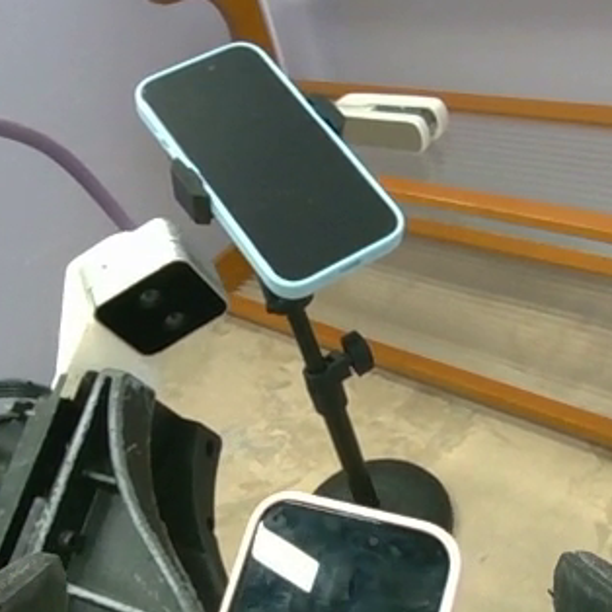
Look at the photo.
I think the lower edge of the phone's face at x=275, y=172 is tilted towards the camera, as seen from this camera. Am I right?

yes

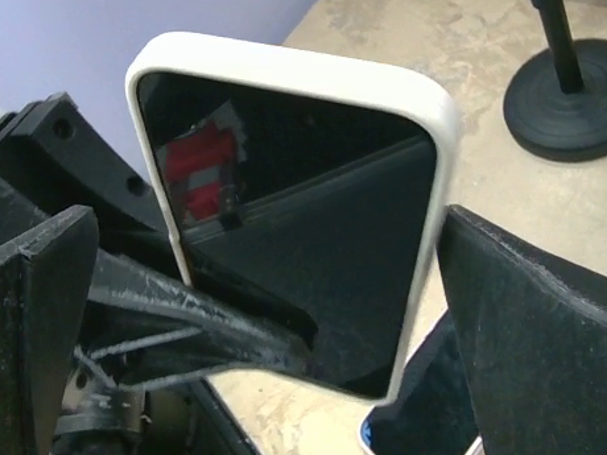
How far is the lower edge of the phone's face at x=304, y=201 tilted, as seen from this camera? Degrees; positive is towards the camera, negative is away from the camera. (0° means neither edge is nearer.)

-50

